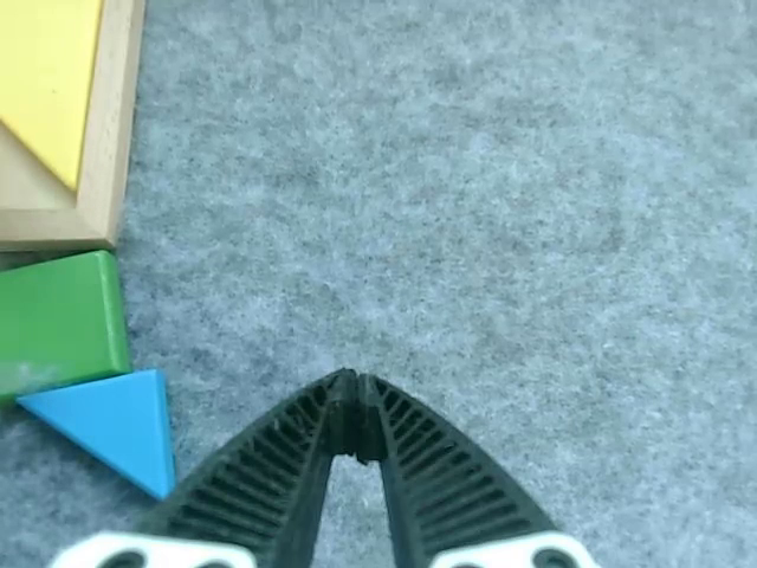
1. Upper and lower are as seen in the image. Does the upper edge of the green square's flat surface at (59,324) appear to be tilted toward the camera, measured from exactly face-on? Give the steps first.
Normal (right, down, forward): [0.03, -0.29, -0.96]
Result: no
